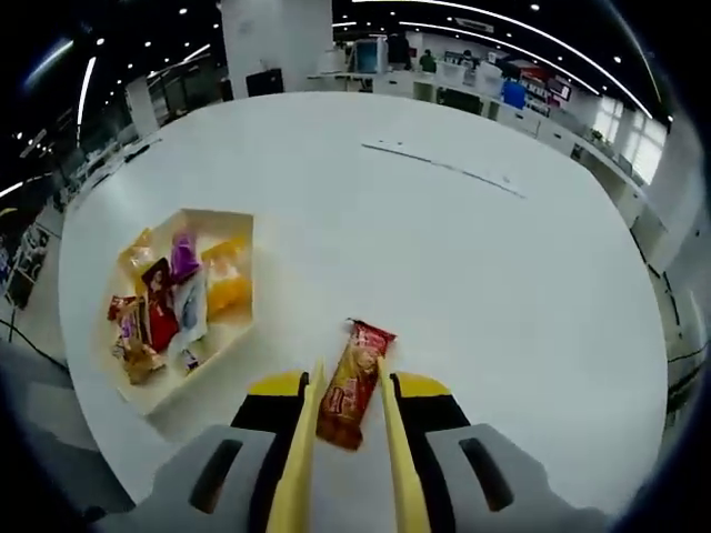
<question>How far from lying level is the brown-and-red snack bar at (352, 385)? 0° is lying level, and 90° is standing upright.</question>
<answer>3°</answer>
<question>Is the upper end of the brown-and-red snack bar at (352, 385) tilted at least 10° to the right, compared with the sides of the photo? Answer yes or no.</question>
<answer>Yes</answer>
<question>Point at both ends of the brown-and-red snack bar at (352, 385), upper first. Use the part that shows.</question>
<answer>(372, 324) and (330, 445)</answer>
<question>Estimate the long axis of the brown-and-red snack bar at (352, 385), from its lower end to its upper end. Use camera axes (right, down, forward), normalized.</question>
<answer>x=0.31, y=-0.77, z=0.56</answer>
